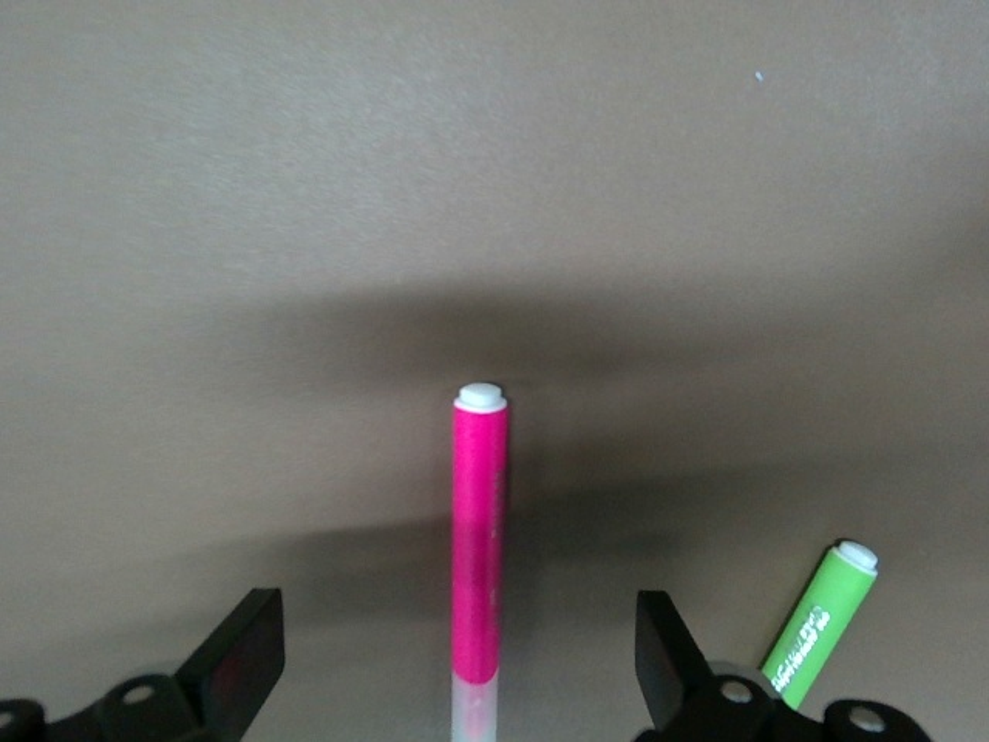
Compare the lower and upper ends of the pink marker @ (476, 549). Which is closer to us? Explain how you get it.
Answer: Ends: lower (474, 741); upper (478, 383)
Axis, upper to lower (right, down, forward): [-0.02, 0.96, 0.29]
Result: Upper.
